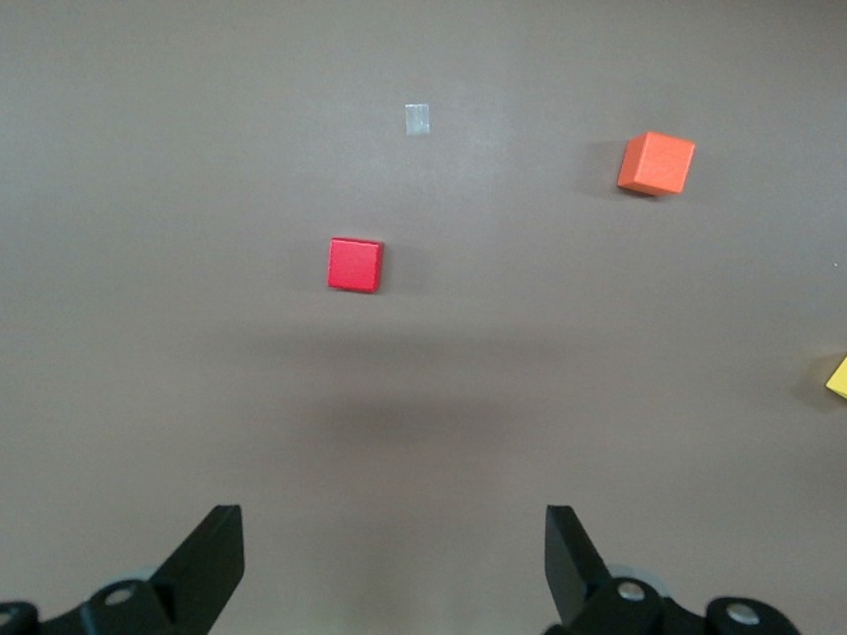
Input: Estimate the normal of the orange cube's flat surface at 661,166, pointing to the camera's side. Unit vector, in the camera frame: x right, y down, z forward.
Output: [-0.01, 0.21, -0.98]
